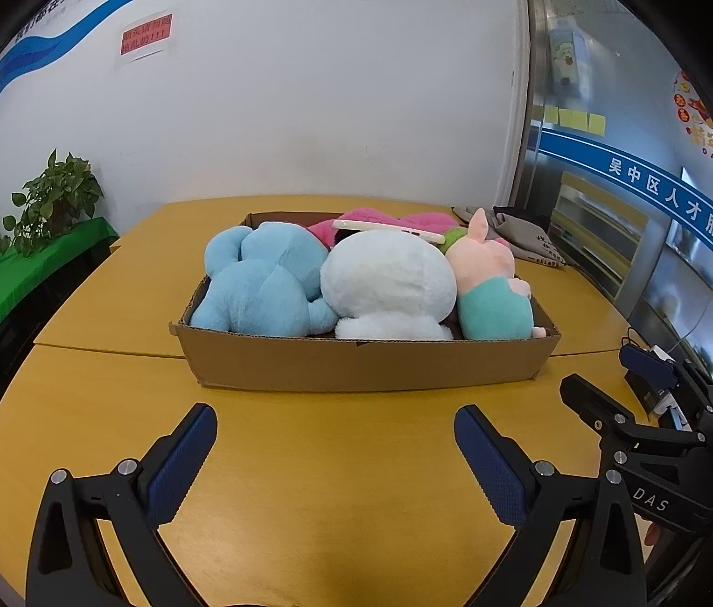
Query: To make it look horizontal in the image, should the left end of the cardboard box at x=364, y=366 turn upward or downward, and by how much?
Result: turn it 1° downward
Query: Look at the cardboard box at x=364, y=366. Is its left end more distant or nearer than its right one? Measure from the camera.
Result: nearer
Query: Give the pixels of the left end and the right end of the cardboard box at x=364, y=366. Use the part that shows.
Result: x=167, y=357 and x=561, y=361
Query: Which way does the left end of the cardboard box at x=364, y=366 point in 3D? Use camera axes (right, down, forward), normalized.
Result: x=-0.98, y=-0.05, z=-0.17
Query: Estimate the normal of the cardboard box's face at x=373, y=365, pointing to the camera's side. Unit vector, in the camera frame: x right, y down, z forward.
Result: x=0.11, y=0.64, z=-0.77
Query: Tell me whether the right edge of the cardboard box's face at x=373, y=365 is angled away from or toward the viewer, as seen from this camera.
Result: away from the viewer
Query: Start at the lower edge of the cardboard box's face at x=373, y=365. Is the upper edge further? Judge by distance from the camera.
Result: no
